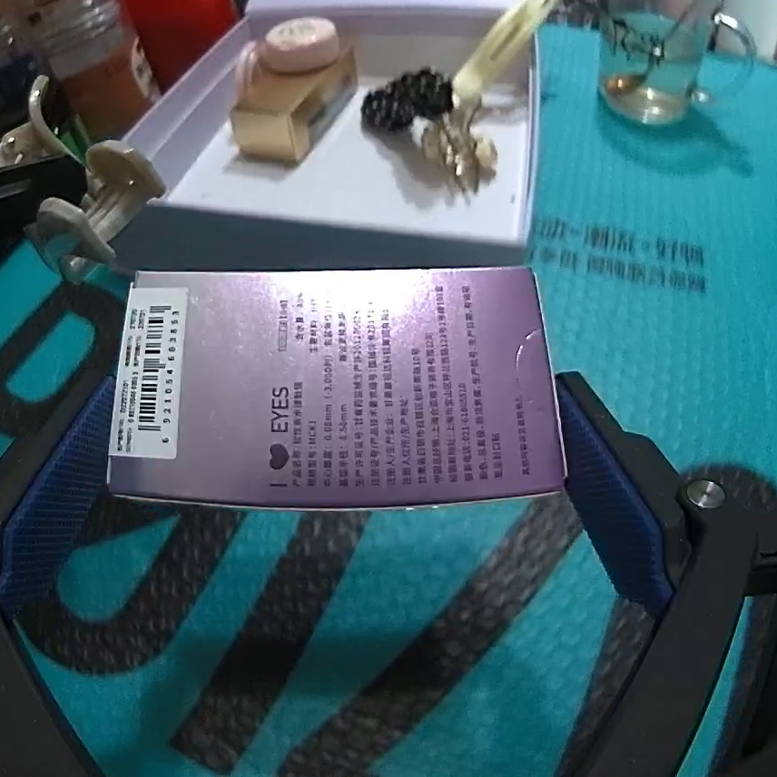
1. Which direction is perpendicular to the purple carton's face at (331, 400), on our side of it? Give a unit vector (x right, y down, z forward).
x=0.05, y=-0.27, z=-0.96
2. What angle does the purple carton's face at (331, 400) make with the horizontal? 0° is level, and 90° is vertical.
16°
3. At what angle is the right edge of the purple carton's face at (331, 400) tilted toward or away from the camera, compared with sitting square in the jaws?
2° toward
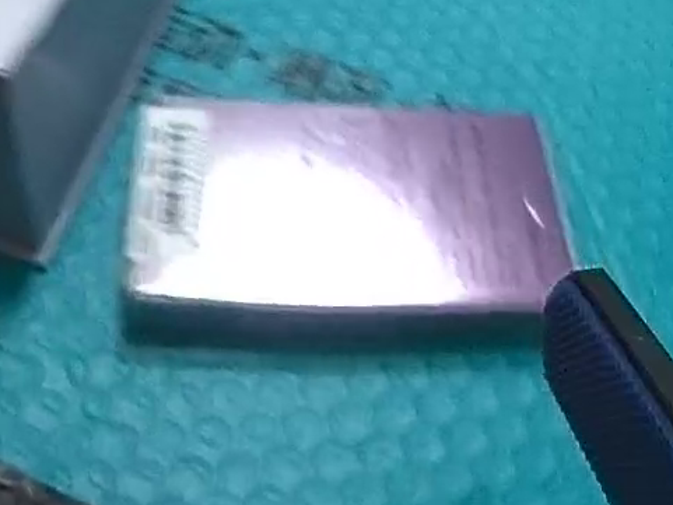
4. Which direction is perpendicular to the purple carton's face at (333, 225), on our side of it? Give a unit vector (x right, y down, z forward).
x=0.14, y=-0.49, z=-0.86
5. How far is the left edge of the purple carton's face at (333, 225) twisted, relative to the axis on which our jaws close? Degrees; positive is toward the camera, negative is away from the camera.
2
